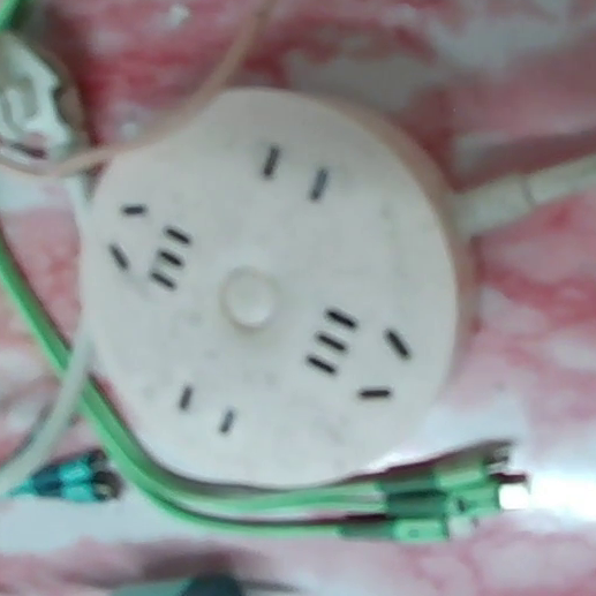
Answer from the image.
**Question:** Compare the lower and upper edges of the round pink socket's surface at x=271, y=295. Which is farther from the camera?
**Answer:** lower

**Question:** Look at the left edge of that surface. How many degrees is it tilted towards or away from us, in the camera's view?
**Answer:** away by 24°

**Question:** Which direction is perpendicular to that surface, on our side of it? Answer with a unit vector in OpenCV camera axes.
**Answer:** x=-0.37, y=0.21, z=-0.91

